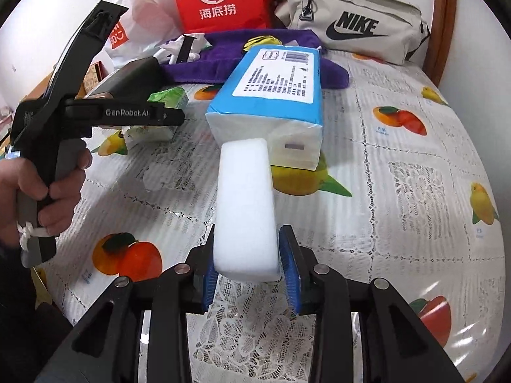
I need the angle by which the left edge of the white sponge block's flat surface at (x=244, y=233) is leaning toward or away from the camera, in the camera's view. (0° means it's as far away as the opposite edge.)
1 degree toward the camera
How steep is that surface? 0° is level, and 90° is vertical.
10 degrees
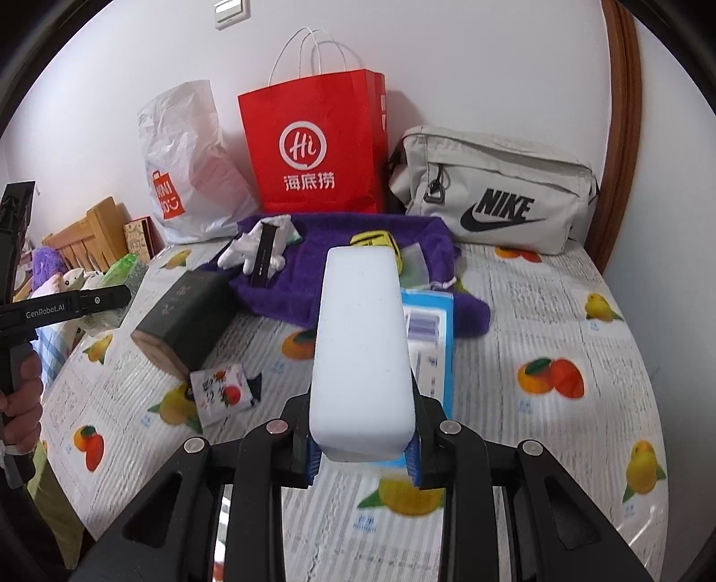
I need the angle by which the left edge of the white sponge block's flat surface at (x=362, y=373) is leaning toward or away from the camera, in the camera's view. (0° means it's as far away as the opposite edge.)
1 degree away from the camera
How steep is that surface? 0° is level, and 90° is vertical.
5 degrees
